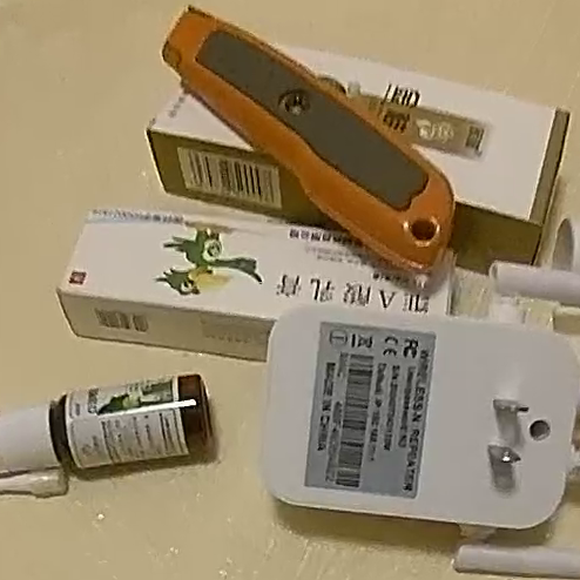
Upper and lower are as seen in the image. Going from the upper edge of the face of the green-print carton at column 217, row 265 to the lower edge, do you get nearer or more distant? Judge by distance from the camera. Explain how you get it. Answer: Normal (right, down, forward): (-0.02, -0.57, -0.82)
Result: Nearer
